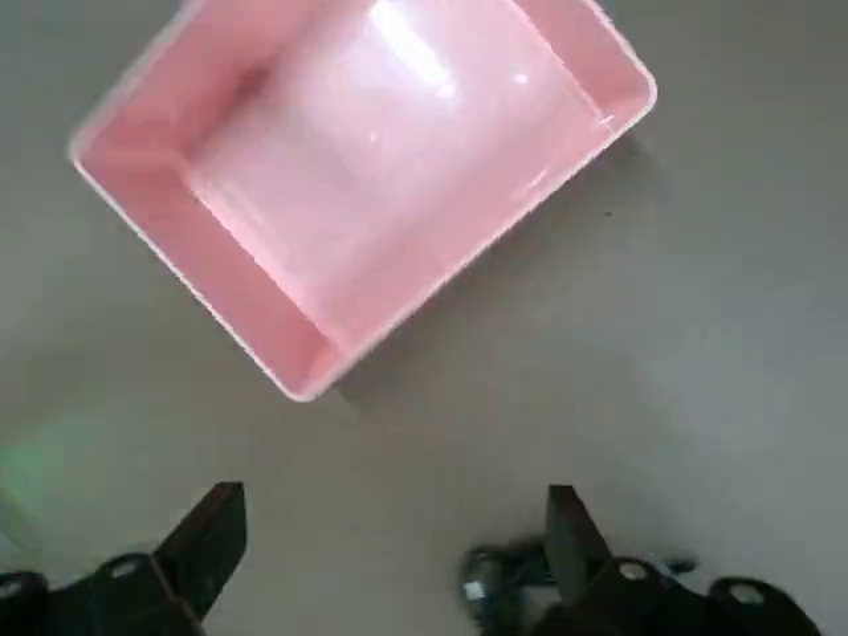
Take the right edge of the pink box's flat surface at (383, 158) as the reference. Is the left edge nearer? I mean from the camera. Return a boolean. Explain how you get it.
Normal (right, down, forward): [-0.13, 0.22, -0.97]
Result: false
